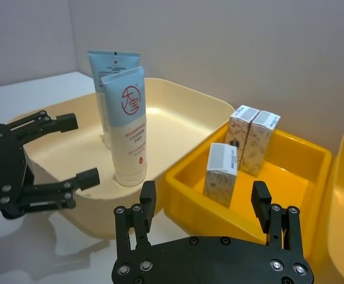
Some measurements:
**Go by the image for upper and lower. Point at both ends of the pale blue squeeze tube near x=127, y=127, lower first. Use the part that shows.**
x=130, y=186 and x=124, y=66

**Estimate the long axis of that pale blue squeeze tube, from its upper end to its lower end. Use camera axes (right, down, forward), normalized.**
(-0.04, 0.90, 0.43)

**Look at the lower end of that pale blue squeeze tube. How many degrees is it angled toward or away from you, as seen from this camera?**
away by 24 degrees

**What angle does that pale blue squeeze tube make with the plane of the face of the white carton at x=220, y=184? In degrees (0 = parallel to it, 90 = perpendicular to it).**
6 degrees

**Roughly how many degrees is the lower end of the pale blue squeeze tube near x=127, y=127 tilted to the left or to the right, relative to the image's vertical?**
right by 3 degrees

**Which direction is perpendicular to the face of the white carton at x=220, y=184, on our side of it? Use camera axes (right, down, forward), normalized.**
(-0.28, 0.49, -0.82)

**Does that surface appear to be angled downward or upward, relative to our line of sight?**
down

